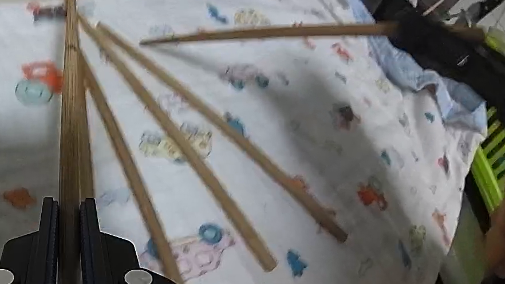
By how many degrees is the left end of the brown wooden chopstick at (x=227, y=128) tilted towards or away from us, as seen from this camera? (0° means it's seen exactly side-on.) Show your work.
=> Ends: left (x=97, y=26); right (x=345, y=241)
Axis, right to left (right, down, forward): [-0.76, -0.64, -0.12]
Result: towards us by 3 degrees
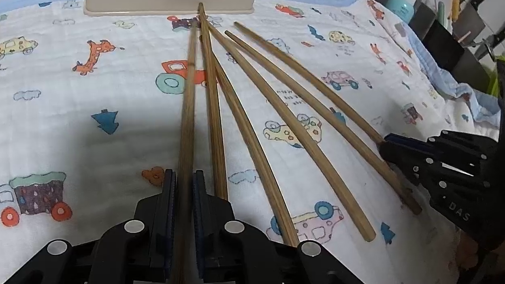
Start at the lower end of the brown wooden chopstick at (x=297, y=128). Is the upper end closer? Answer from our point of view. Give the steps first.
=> Ends: upper (x=208, y=24); lower (x=371, y=240)
Axis, lower to upper (right, down, forward): [-0.55, -0.78, 0.29]
Result: no
